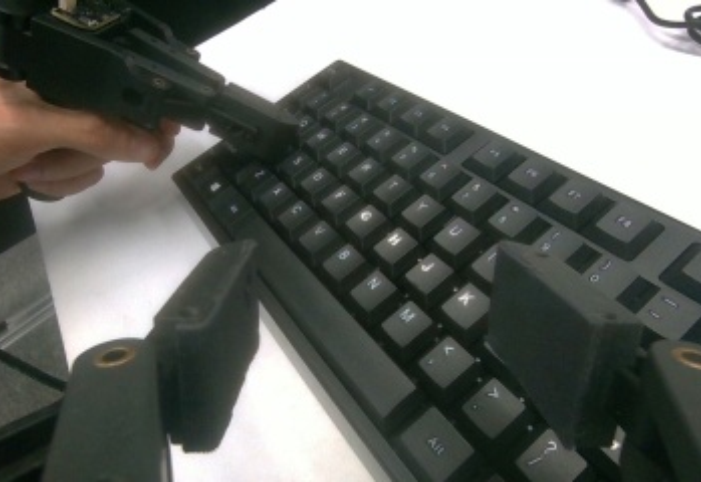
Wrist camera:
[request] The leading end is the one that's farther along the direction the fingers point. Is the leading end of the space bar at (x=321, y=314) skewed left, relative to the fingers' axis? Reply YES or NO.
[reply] YES
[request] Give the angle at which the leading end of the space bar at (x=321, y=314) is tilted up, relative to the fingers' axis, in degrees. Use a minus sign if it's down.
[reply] 22
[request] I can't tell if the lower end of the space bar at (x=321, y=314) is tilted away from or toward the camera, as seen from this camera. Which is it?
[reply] Toward
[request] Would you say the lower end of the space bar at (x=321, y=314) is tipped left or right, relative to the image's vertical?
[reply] Right
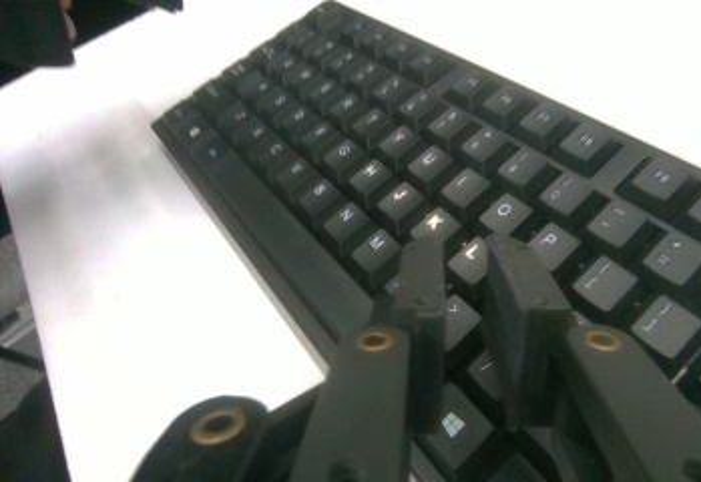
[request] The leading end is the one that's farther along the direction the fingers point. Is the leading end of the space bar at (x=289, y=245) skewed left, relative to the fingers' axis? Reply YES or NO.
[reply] YES
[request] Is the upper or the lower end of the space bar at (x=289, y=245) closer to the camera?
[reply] Lower
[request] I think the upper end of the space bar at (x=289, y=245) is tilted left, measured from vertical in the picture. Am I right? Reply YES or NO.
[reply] YES
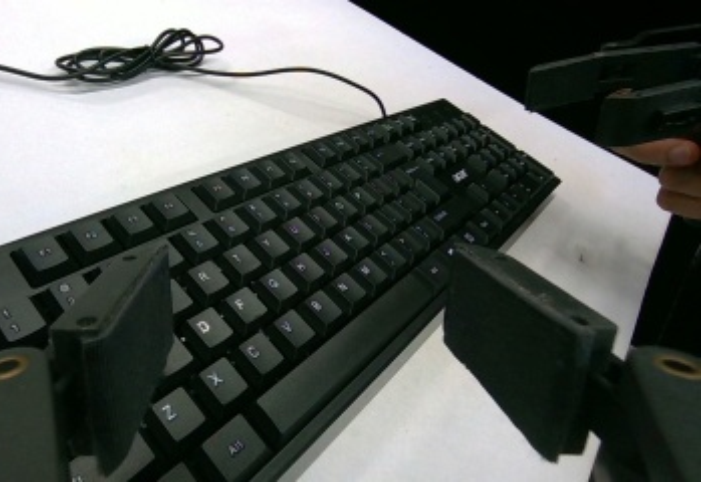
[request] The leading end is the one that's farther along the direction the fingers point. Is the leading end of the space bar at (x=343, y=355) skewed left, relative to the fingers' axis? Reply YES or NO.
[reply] NO
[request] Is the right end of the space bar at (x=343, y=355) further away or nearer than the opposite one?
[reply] Further away
